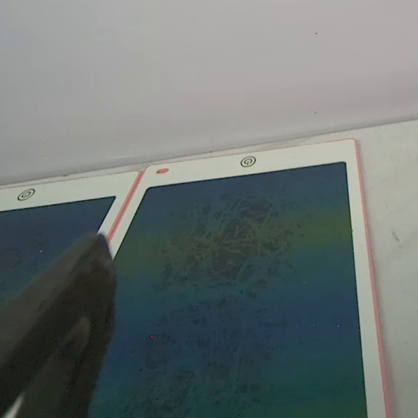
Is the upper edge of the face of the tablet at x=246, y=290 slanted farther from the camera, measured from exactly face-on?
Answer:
yes
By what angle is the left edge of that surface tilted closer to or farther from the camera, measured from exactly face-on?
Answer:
15° farther
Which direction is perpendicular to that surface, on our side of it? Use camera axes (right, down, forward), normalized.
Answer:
[-0.22, -0.76, -0.61]
